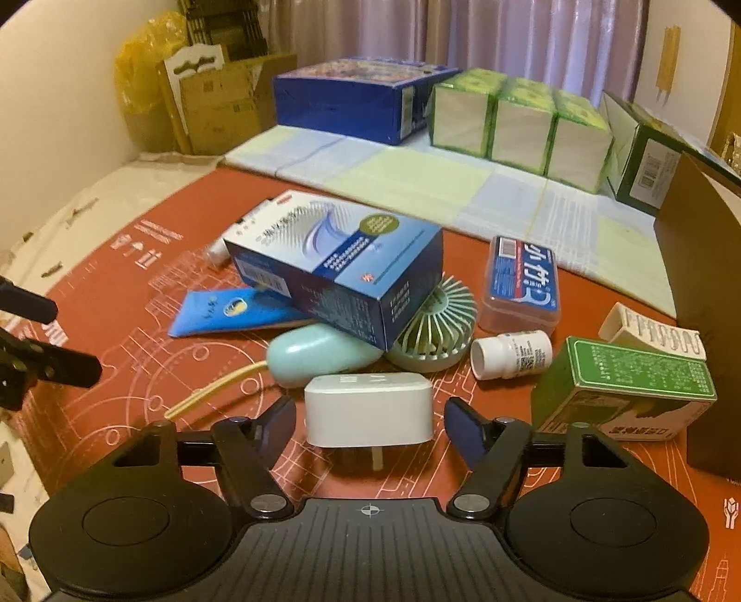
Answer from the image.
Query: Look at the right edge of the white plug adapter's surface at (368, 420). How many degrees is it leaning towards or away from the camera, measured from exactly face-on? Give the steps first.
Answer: Normal (right, down, forward): x=0.05, y=-0.11, z=-0.99
Result: 2° away
